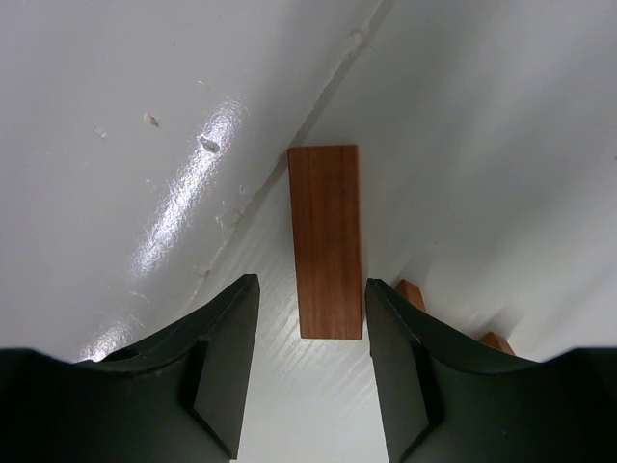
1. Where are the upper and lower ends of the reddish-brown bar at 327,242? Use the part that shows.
323,145 and 330,341
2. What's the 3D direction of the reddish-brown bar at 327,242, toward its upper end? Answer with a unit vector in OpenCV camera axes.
[-0.04, -0.98, -0.20]
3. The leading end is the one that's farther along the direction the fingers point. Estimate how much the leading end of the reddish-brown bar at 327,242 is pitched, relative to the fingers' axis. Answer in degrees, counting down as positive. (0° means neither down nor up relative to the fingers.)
-53
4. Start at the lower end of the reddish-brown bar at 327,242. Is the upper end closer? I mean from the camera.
yes
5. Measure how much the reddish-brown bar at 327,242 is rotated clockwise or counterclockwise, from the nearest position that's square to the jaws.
3 degrees counterclockwise
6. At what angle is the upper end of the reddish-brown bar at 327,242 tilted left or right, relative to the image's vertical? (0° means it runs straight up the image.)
2 degrees left
